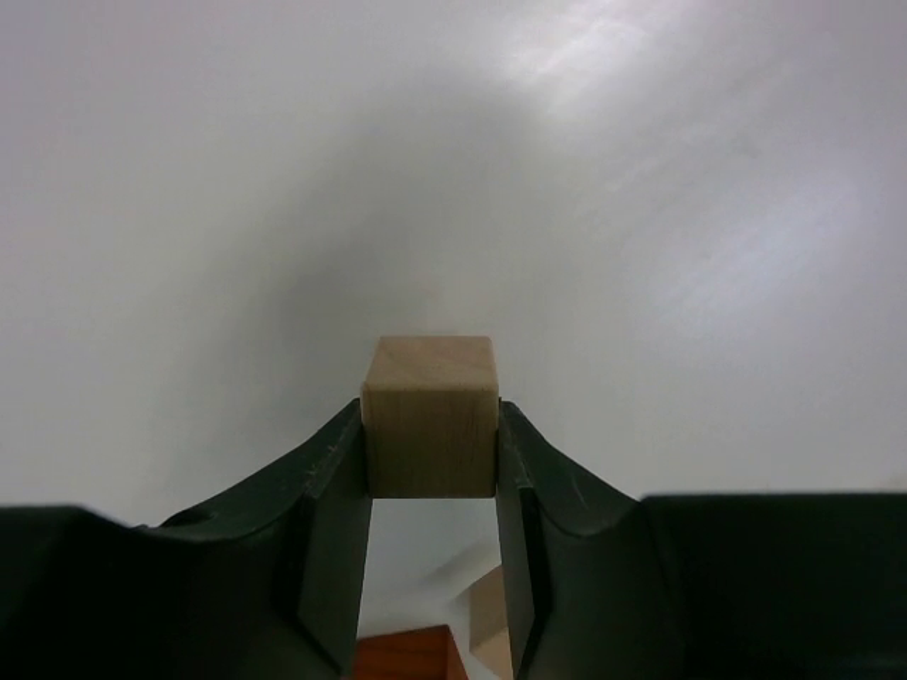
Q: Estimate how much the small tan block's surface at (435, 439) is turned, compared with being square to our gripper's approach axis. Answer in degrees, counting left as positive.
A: 0
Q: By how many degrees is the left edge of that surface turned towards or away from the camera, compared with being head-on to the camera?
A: 2° away from the camera.
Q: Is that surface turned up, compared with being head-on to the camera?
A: No.
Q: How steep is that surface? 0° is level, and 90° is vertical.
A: 4°.
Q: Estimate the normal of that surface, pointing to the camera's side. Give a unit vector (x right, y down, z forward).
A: (-0.01, 0.40, -0.92)
